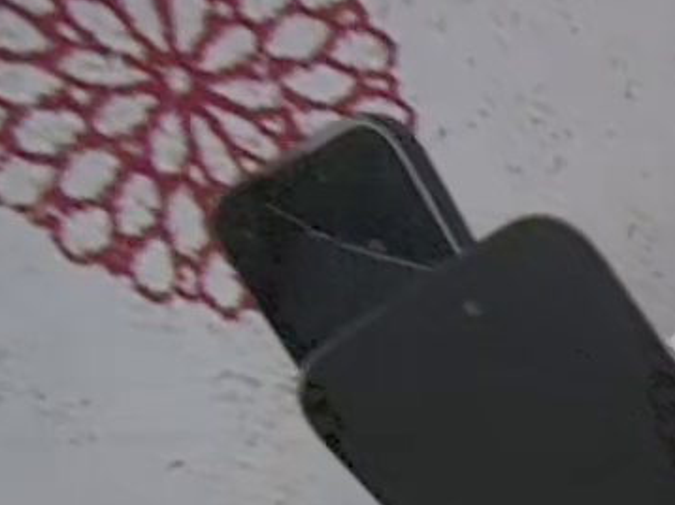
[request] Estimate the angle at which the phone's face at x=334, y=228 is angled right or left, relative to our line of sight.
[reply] left by 41°
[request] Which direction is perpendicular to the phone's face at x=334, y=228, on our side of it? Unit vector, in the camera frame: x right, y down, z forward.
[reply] [-0.64, 0.19, -0.74]
